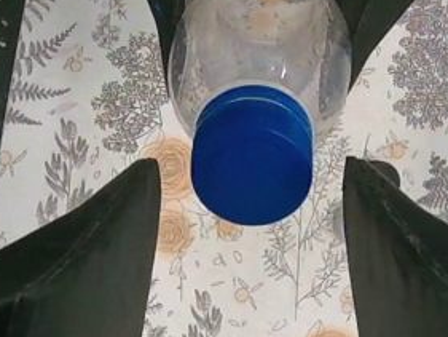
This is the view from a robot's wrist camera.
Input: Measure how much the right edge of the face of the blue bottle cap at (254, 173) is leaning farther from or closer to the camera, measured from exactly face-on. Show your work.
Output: Normal (right, down, forward): [-0.09, 0.55, -0.83]
Result: 3 deg closer to the camera.
